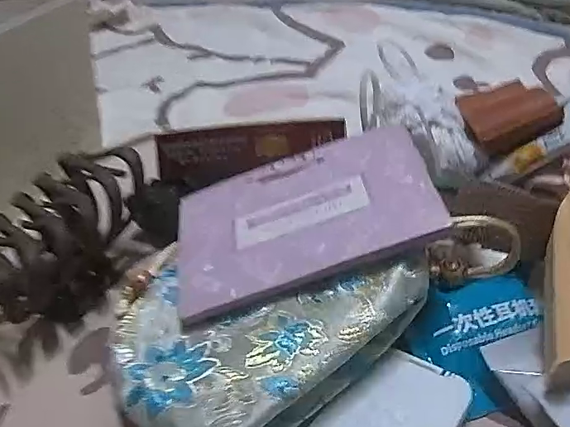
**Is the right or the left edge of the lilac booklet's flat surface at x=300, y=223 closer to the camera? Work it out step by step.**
Normal (right, down, forward): [-0.33, -0.71, -0.63]
Result: Right.

